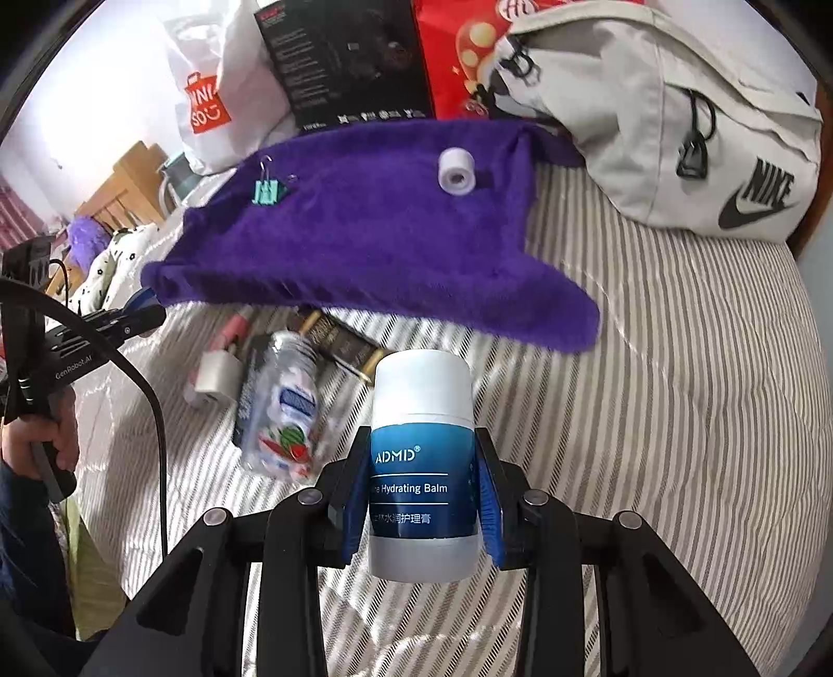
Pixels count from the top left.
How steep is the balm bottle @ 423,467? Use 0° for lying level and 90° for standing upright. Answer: 1 deg.
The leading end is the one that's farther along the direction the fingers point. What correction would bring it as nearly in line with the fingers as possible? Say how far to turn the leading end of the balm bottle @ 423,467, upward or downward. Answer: Turn it 49 deg downward.
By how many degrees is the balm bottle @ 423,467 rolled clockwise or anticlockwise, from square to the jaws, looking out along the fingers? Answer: 0 deg.
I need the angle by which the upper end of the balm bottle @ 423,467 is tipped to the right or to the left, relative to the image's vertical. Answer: 0 deg.
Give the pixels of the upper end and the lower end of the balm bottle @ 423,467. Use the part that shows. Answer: 423,350 and 422,582
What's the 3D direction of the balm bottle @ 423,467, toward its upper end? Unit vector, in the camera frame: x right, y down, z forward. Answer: x=0.01, y=-0.88, z=0.48
